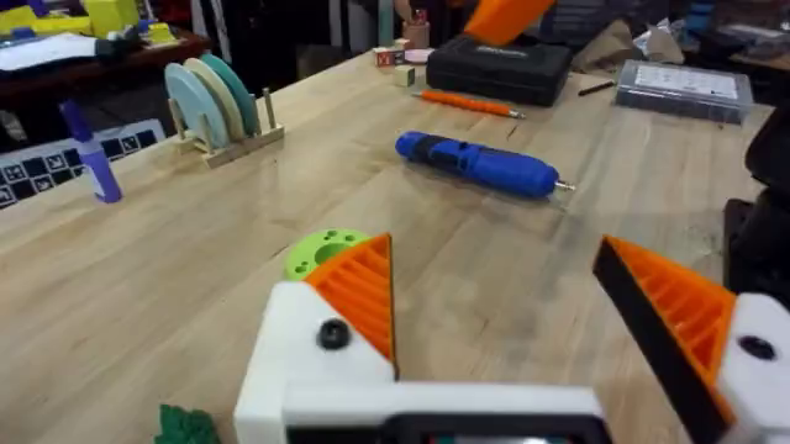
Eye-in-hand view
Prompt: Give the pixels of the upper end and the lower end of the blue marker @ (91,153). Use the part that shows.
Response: (66,100) and (114,201)

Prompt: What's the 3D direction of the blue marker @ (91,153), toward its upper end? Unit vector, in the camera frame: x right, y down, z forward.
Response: [-0.09, -0.85, -0.51]

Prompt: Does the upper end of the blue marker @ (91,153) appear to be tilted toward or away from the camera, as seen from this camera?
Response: Toward

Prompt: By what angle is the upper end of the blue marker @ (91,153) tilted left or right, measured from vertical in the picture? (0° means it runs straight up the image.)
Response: 26 deg left

